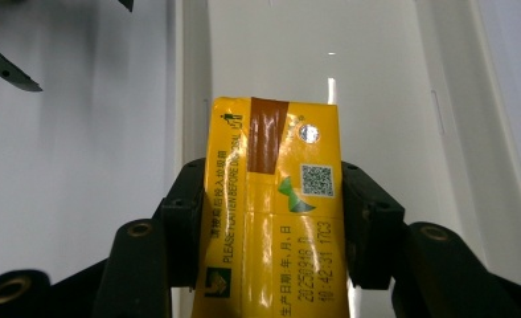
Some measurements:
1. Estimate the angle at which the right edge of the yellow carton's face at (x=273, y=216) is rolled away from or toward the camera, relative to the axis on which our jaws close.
0°
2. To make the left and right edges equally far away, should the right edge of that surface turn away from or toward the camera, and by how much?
Turn it 7° toward the camera
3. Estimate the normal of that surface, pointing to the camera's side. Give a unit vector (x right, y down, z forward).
(0.07, -0.32, -0.94)
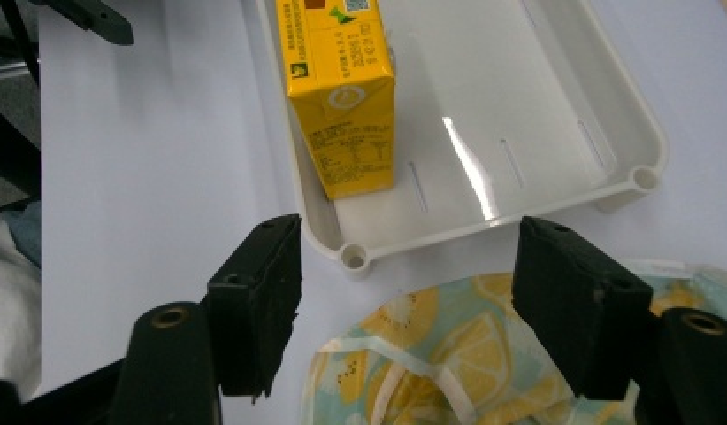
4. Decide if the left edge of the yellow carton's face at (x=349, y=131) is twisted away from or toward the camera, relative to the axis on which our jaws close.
Toward
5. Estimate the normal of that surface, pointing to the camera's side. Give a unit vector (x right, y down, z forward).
(0.19, 0.91, -0.36)
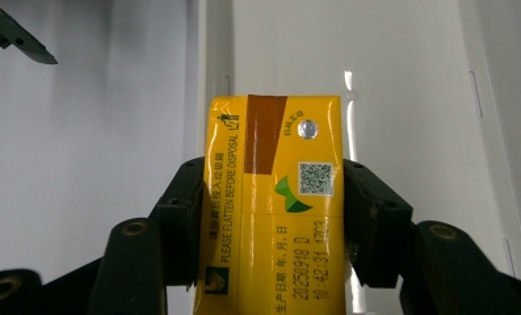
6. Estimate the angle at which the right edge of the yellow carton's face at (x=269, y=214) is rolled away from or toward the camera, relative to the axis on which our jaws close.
5° toward
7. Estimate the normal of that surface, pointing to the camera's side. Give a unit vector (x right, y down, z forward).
(-0.01, -0.24, -0.97)
